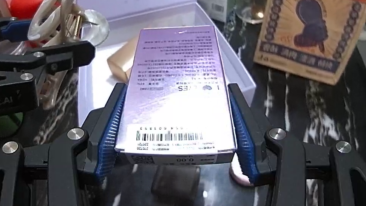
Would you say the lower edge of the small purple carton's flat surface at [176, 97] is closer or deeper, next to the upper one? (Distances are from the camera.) closer
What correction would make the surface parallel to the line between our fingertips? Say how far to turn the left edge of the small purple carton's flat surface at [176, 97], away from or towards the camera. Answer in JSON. {"turn": "towards", "degrees": 3}
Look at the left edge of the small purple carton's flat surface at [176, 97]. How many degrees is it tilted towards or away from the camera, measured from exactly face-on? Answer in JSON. {"direction": "away", "degrees": 4}
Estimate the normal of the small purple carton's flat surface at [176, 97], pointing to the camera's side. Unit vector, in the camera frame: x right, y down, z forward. x=-0.04, y=-0.60, z=-0.80
